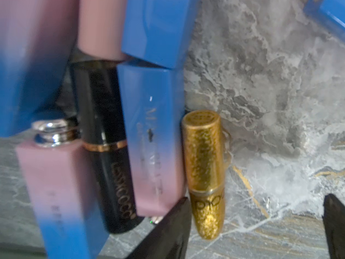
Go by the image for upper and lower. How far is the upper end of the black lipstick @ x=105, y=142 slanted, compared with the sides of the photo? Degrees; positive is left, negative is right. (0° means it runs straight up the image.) 12
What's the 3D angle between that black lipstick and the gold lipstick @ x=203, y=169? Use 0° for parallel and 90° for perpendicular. 6°
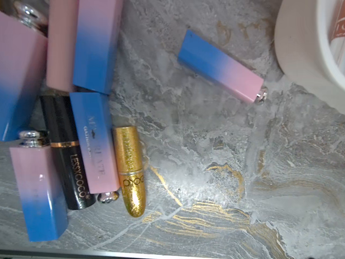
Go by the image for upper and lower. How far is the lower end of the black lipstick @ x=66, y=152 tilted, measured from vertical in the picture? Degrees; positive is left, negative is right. -14
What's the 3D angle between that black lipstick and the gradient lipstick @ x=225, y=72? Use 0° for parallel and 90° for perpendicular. 62°
